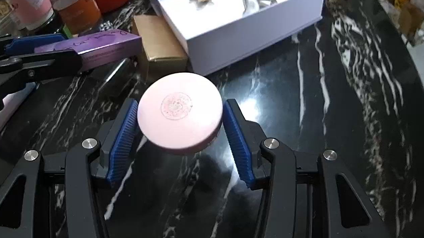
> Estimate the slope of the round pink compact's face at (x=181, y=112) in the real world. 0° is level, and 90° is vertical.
5°.
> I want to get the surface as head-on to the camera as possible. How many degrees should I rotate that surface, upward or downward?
Turn it 26° down.
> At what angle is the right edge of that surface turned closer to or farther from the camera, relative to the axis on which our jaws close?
10° closer.
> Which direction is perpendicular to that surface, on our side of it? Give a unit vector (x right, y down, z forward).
x=-0.04, y=-0.40, z=-0.92
